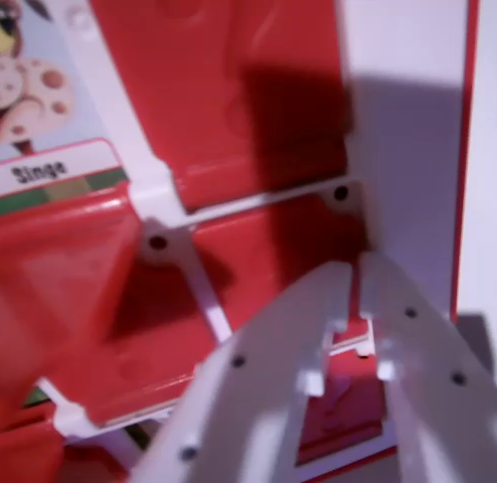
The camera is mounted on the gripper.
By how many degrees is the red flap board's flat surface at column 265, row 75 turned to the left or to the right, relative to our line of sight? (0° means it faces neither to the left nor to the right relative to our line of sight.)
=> Right by 7°.
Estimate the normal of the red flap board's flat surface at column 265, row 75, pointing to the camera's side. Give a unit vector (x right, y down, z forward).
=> x=0.08, y=0.50, z=-0.86
